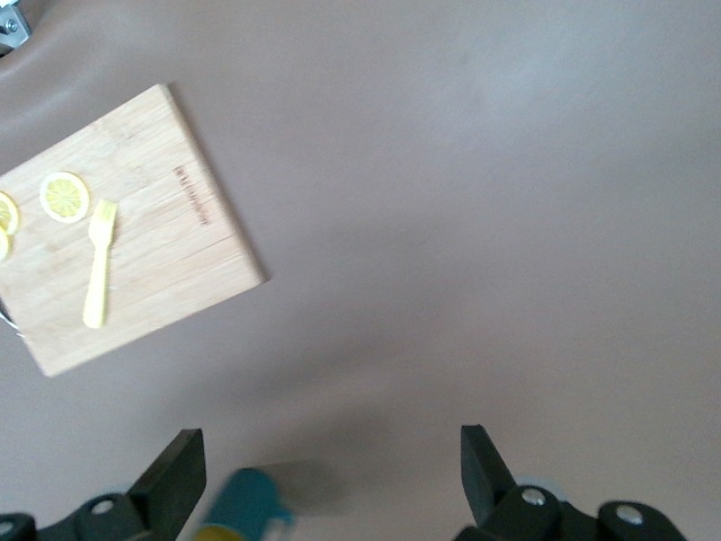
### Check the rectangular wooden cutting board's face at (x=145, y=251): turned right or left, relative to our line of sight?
left

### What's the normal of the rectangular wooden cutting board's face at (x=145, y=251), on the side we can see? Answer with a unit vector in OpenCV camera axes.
[-0.10, 0.28, -0.96]

